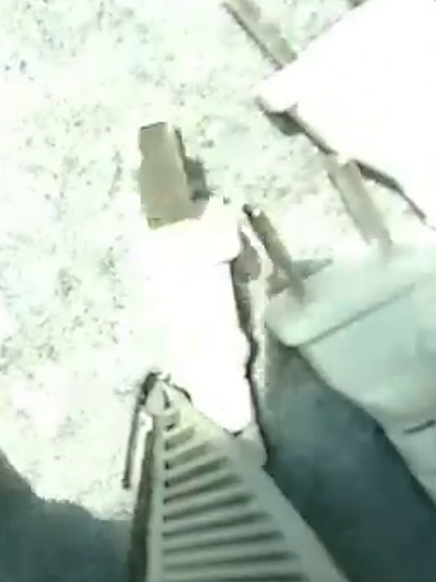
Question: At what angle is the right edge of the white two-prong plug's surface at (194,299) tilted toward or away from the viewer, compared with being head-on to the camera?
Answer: 1 degree away

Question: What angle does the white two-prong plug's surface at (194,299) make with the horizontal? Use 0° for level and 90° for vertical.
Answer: 4 degrees

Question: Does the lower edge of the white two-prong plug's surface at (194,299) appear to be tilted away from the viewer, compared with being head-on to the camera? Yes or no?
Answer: Yes

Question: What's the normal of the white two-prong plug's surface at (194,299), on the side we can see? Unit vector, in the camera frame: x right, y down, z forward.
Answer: (0.04, 0.20, -0.98)

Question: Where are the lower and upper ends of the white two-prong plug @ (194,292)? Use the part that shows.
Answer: (234,466) and (155,123)

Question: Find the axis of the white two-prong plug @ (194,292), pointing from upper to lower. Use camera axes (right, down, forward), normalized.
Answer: (0.21, 0.96, 0.20)

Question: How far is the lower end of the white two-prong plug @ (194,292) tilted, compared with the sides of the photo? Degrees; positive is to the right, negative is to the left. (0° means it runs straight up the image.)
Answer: 13

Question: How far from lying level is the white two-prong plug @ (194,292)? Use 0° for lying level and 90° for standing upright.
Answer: 1 degree

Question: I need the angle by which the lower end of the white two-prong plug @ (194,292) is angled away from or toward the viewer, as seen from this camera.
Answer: 12 degrees away

